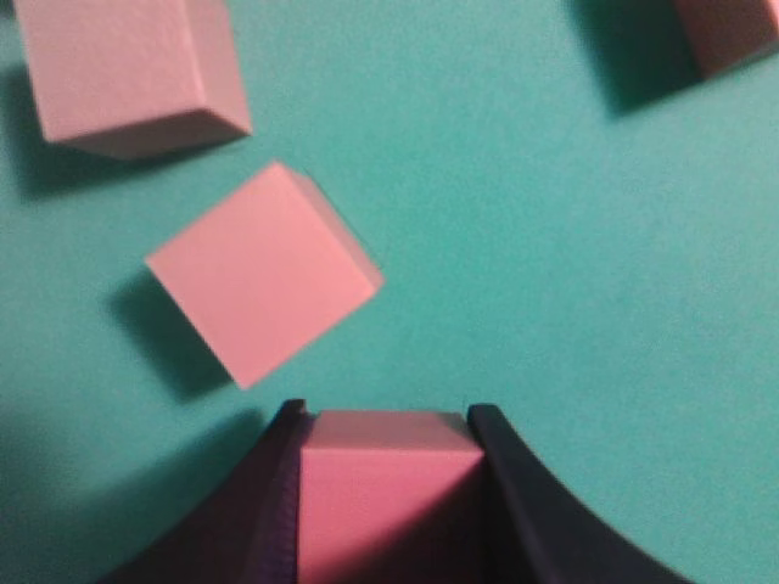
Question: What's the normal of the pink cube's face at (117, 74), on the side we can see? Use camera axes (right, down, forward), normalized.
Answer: [-0.05, 0.09, -0.99]

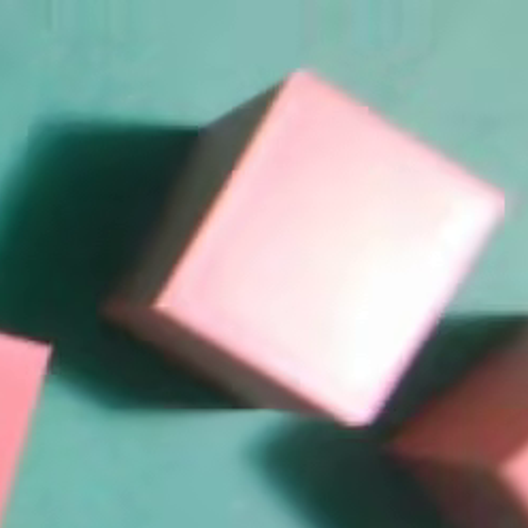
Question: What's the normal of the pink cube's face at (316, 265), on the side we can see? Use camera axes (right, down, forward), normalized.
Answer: [0.34, 0.00, -0.94]

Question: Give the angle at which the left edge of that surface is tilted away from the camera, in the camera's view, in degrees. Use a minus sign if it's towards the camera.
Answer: -23

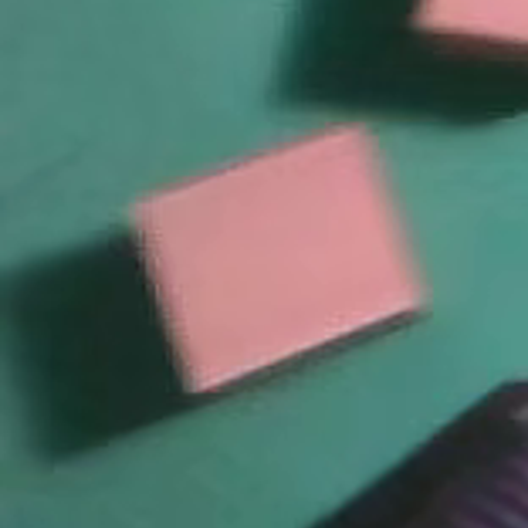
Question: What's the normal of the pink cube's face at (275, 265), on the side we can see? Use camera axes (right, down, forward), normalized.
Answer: [-0.14, 0.01, -0.99]

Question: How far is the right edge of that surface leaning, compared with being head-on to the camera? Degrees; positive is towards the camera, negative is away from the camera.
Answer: 8

